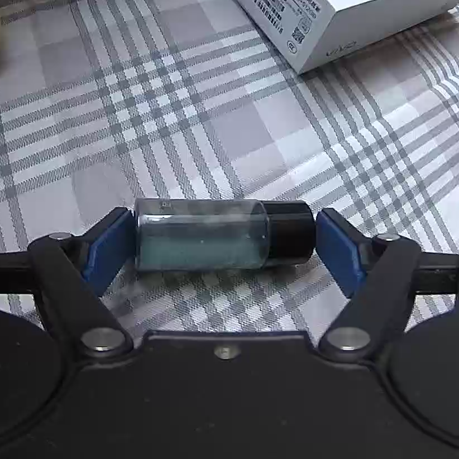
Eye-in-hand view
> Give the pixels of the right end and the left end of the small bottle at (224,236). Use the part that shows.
(315,235) and (133,233)
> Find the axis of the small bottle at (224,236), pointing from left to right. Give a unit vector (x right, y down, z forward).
(0.97, 0.01, 0.23)
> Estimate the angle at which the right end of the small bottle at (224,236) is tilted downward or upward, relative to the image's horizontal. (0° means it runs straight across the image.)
1 degree downward.
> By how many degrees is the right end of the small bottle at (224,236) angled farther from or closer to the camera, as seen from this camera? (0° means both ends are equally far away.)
13 degrees farther from the camera.
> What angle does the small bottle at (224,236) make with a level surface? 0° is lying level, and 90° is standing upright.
0 degrees.
